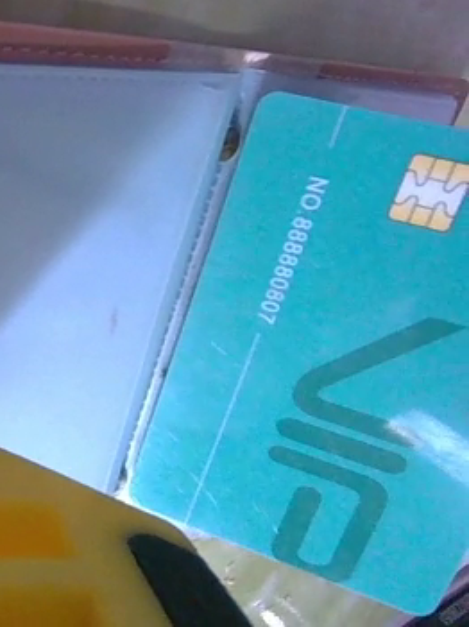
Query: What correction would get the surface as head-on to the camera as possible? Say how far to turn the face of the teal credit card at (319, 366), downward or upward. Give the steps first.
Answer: Normal (right, down, forward): x=0.01, y=0.35, z=-0.94
Result: turn it up by 24°
